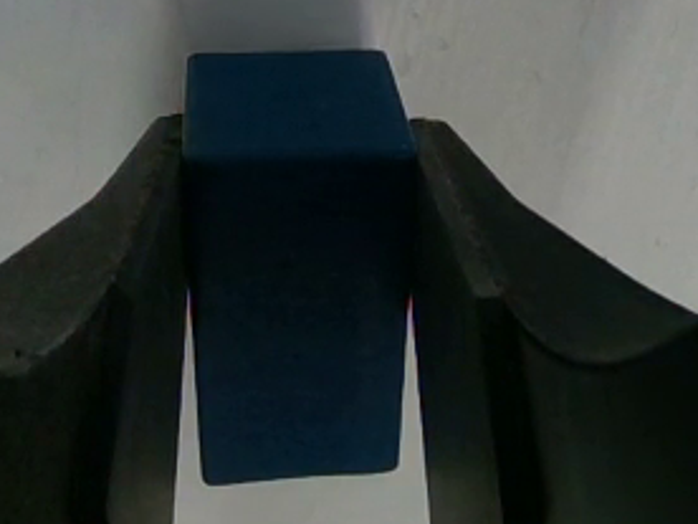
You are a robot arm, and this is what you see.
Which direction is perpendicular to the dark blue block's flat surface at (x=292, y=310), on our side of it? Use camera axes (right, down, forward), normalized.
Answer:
x=0.12, y=0.59, z=-0.80
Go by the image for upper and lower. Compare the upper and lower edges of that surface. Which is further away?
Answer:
the lower edge
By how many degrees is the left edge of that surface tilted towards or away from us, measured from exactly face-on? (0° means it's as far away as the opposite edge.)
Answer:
towards us by 5 deg
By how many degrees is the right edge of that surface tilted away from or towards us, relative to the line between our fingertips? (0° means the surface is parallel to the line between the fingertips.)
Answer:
away from us by 5 deg
